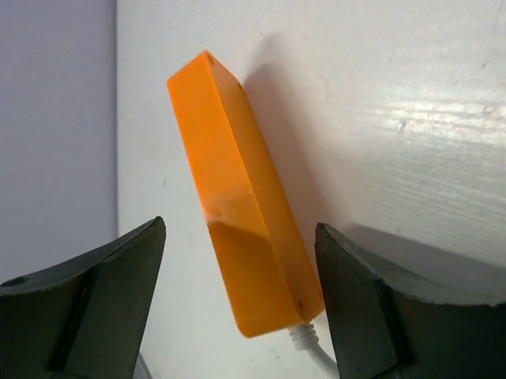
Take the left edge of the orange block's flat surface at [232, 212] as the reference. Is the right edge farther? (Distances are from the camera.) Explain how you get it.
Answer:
Normal (right, down, forward): (-0.51, -0.06, -0.86)
Result: no
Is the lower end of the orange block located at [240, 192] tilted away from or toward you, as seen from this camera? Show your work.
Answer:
Ends: lower [281, 330]; upper [198, 54]
Axis, upper to lower (right, down, forward): (0.29, 0.92, -0.26)
Result: toward me
